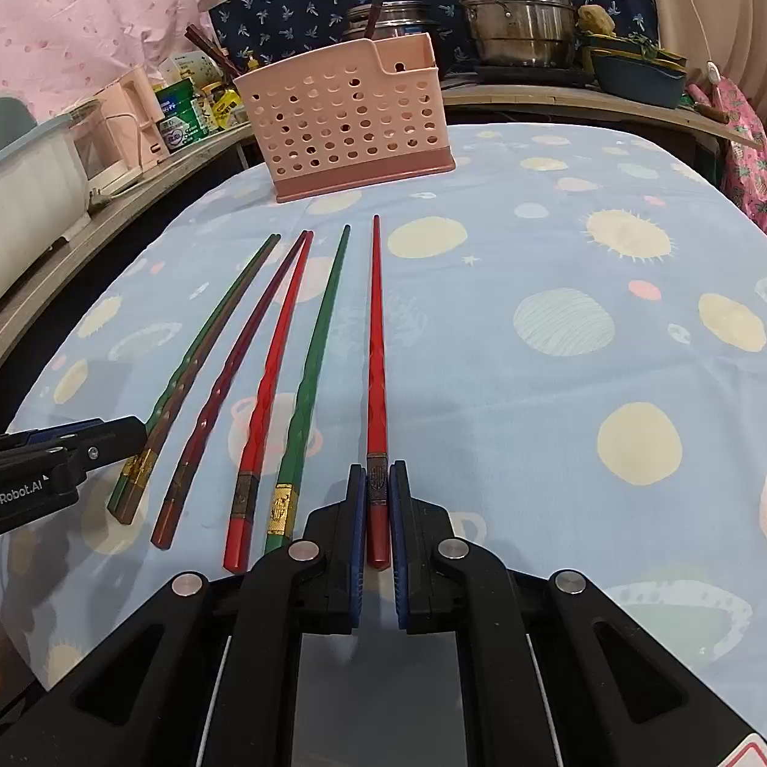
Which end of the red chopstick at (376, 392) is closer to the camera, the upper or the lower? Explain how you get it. Ends: upper (376, 215); lower (377, 569)
Axis, lower to upper (right, down, forward): (-0.02, -0.74, 0.67)
Result: The lower end
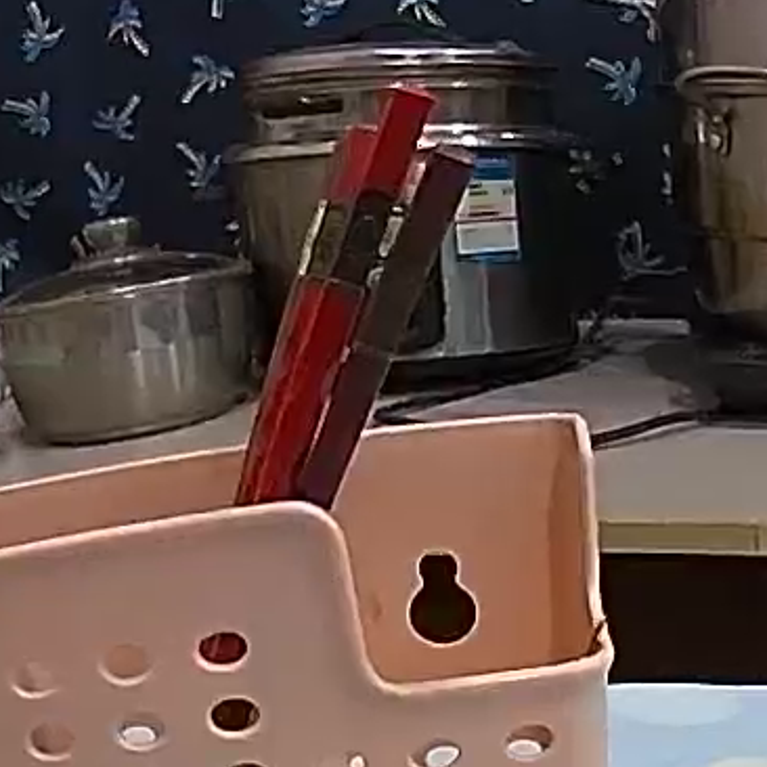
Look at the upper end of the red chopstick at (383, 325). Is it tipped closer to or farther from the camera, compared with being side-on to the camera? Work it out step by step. Ends: upper (460, 151); lower (310, 503)
Axis, lower to upper (right, down, forward): (0.35, -0.87, -0.36)
Result: Closer to the camera
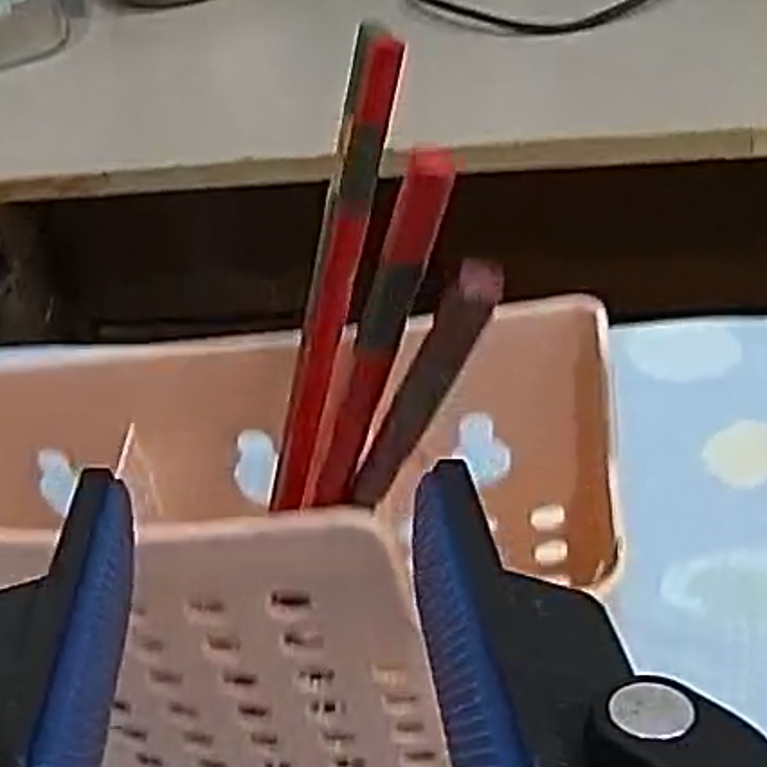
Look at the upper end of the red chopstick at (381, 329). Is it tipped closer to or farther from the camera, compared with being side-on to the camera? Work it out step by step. Ends: upper (437, 149); lower (323, 509)
Axis, lower to upper (right, down, forward): (0.24, -0.72, -0.65)
Result: Closer to the camera
